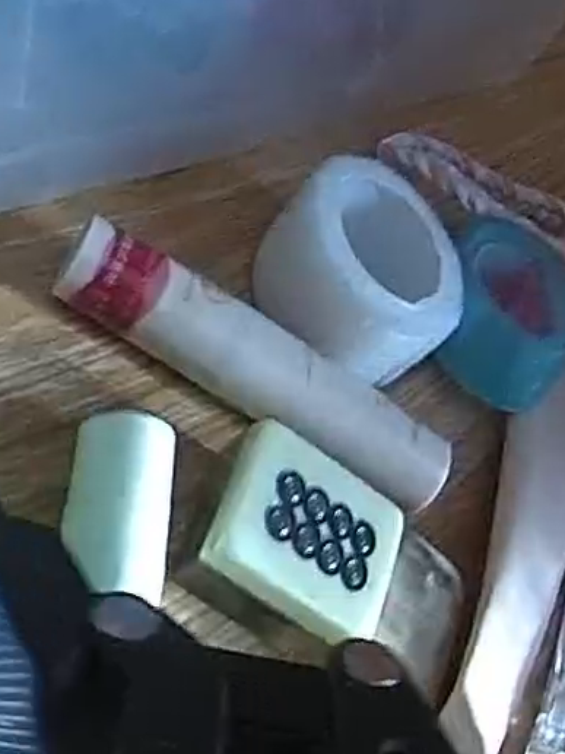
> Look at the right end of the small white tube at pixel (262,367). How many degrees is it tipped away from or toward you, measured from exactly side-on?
20 degrees away.
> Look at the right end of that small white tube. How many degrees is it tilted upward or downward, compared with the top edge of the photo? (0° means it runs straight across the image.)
32 degrees down.
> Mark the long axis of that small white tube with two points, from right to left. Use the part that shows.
(444,484) and (71,255)
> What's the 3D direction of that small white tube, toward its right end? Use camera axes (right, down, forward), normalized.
(0.81, 0.47, 0.34)
